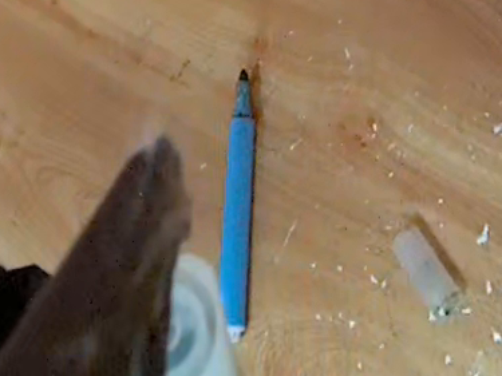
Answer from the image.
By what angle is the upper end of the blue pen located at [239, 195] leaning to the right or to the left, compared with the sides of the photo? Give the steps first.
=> Ends: upper [247, 70]; lower [231, 335]
Result: 3 deg to the right
